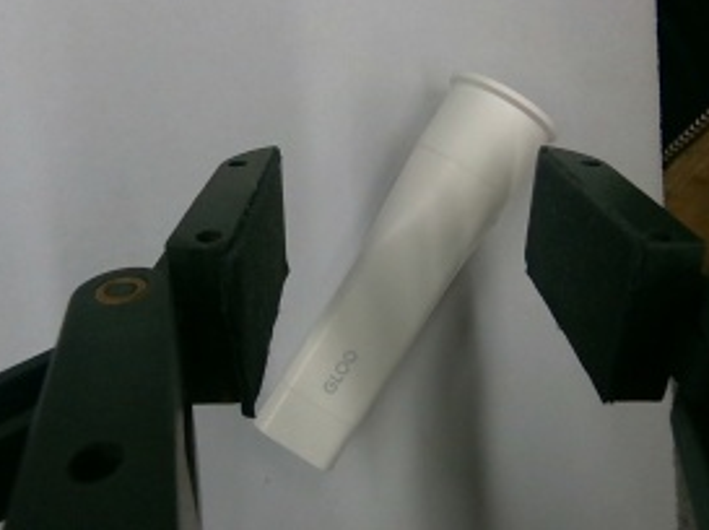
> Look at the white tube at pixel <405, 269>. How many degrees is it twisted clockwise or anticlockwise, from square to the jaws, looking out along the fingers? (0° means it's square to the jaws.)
32° clockwise.
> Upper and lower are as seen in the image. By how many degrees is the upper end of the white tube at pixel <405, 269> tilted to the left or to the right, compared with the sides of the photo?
32° to the right.
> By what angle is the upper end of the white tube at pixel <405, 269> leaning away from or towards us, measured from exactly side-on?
7° towards us.
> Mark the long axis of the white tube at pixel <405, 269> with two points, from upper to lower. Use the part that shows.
<514, 92> and <293, 450>
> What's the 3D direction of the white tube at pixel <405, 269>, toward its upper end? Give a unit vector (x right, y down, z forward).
x=0.52, y=-0.84, z=-0.14
